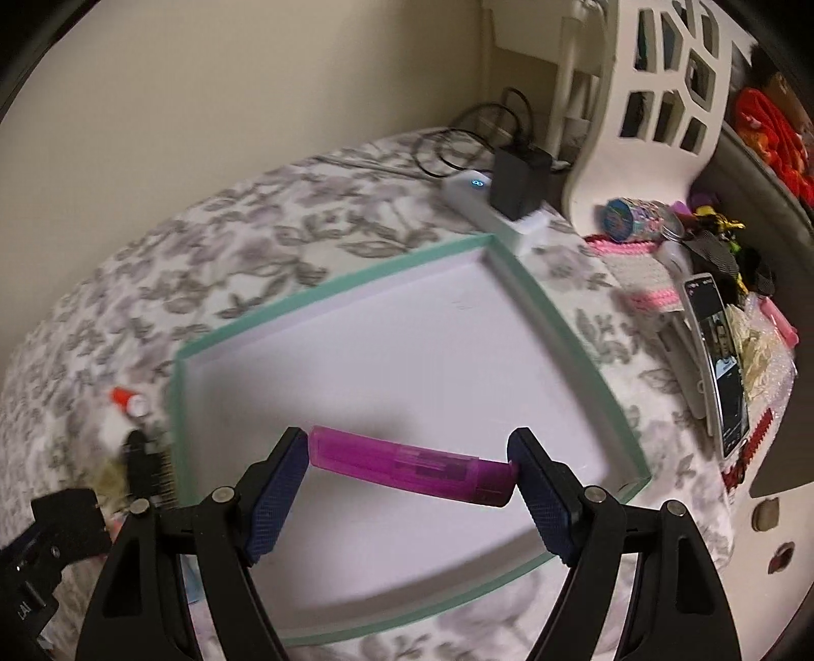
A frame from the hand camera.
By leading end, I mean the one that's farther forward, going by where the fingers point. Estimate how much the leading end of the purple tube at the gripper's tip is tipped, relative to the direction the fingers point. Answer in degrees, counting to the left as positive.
72

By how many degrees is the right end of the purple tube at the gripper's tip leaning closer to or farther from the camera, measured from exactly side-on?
13 degrees closer to the camera

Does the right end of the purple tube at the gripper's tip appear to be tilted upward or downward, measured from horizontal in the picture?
Downward

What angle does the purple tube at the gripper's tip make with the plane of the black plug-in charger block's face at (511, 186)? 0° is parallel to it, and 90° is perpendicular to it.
38 degrees

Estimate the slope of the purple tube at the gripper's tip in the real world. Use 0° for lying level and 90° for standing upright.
8 degrees

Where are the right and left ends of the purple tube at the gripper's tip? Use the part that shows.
(514, 488) and (306, 442)

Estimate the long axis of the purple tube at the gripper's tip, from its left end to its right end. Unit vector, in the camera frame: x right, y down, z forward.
[0.95, 0.11, -0.29]

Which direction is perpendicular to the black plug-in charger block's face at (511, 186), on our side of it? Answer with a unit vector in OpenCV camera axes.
[-0.79, 0.54, -0.29]

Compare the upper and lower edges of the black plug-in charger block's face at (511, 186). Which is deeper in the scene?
The lower edge

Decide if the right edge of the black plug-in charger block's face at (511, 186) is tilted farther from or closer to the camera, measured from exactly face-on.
Closer to the camera

